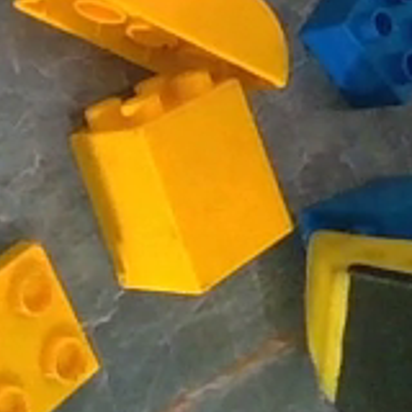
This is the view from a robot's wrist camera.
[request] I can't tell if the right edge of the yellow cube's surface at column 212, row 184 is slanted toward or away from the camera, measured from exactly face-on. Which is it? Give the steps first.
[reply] Normal (right, down, forward): x=0.60, y=-0.01, z=-0.80
Result: Away.
